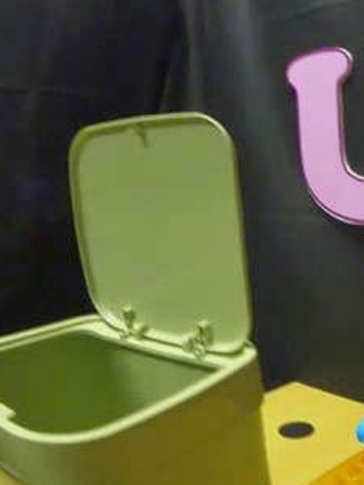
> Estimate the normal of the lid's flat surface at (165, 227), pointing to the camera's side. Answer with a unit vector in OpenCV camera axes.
(-0.70, 0.21, -0.68)
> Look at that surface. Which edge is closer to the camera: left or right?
right
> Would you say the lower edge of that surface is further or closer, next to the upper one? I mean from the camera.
further
